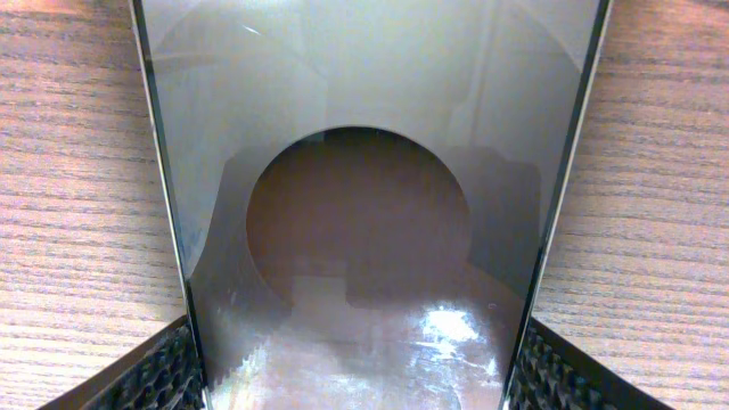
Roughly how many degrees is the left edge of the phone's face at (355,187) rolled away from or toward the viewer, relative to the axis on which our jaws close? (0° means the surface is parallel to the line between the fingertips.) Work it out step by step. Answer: Normal (right, down, forward): x=0.00, y=0.31, z=-0.95
Line between the fingertips: x=1.00, y=0.01, z=-0.01
Result: 0 degrees
